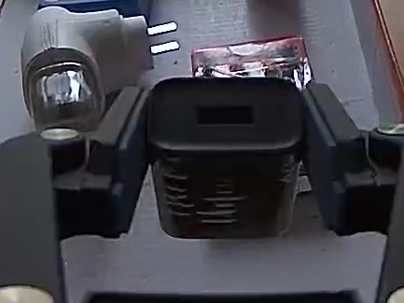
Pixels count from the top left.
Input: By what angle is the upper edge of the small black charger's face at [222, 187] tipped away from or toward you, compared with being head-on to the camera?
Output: 41° toward me.
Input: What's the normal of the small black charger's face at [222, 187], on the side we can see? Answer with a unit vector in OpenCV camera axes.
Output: (-0.02, 0.61, -0.79)
